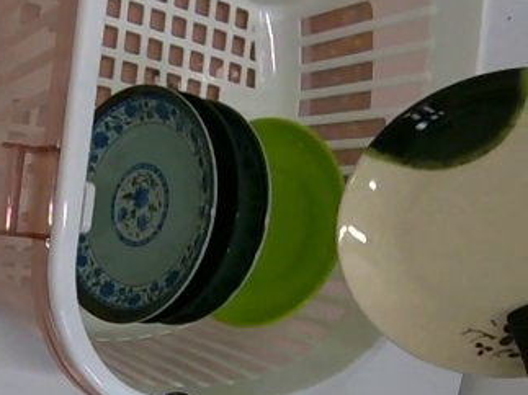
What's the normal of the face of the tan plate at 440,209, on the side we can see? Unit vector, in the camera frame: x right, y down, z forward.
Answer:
[-0.37, 0.03, -0.93]
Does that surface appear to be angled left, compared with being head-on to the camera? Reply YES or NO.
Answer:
YES
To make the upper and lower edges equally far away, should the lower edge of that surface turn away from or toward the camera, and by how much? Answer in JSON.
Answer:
{"turn": "toward", "degrees": 3}
